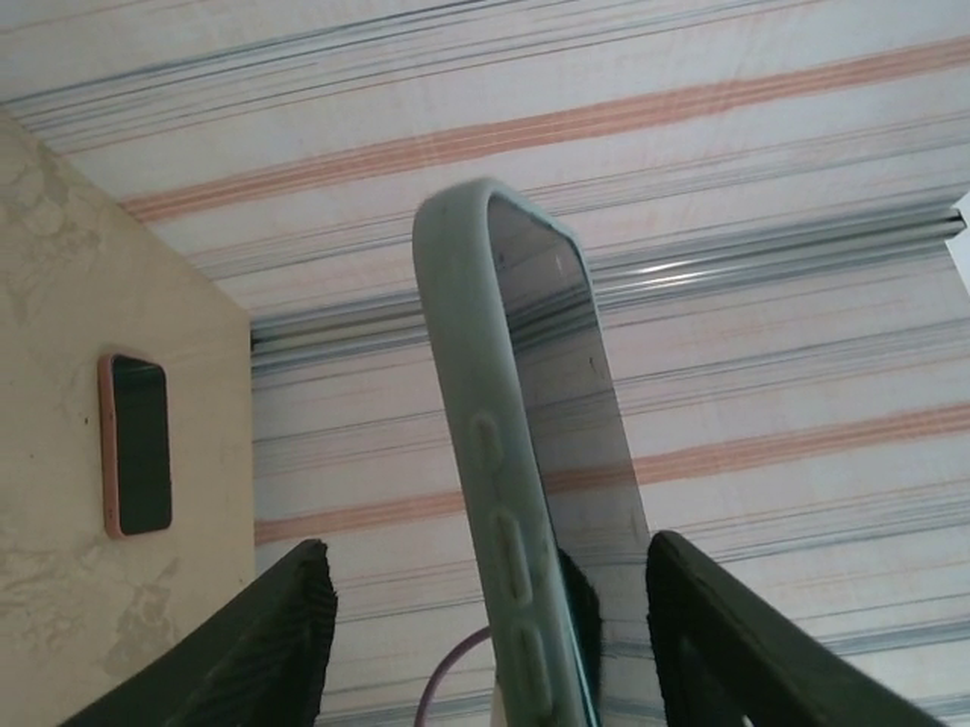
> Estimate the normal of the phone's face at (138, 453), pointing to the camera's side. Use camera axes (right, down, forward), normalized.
[0.98, -0.17, -0.07]
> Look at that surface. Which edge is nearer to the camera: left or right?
The left edge
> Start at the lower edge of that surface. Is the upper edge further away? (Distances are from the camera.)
Yes
